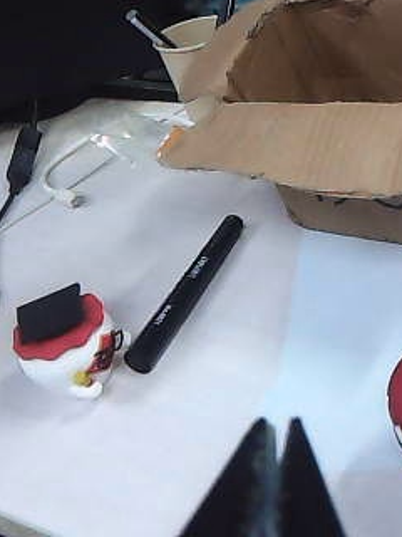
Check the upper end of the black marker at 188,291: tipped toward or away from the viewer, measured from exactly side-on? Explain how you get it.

Ends: upper 239,217; lower 133,369
Axis, lower to upper (right, down, forward): x=0.44, y=-0.64, z=0.63
Result: away

